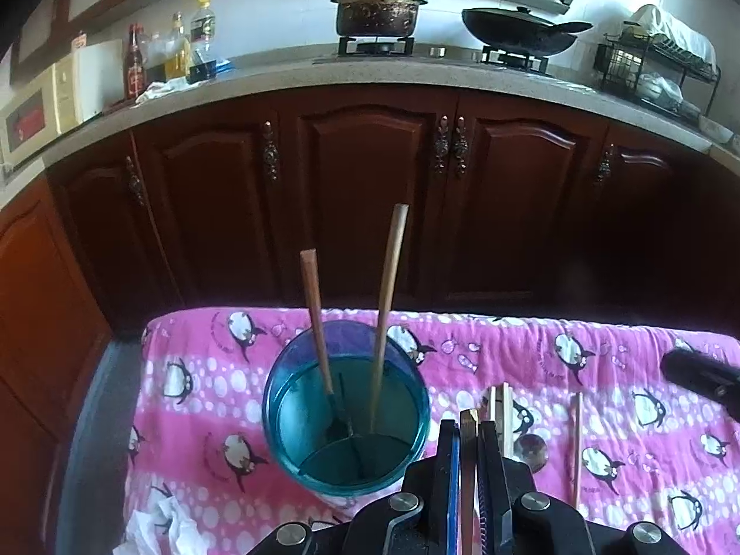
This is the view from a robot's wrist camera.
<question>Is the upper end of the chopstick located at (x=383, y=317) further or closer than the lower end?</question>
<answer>closer</answer>
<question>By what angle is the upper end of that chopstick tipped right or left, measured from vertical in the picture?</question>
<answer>7° right</answer>
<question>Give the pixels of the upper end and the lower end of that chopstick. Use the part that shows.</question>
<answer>(x=400, y=203) and (x=371, y=432)</answer>
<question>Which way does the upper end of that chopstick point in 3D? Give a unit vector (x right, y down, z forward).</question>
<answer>[0.11, -0.96, -0.26]</answer>
